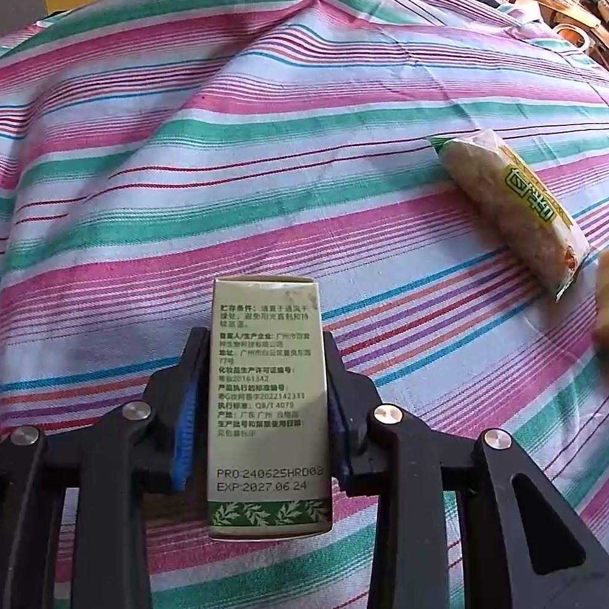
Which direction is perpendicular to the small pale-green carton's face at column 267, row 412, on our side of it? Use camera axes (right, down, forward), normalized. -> [0.12, -0.46, -0.88]
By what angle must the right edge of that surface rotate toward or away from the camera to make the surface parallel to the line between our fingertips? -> 0 deg
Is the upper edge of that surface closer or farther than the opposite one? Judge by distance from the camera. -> Farther
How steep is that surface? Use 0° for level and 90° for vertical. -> 7 deg
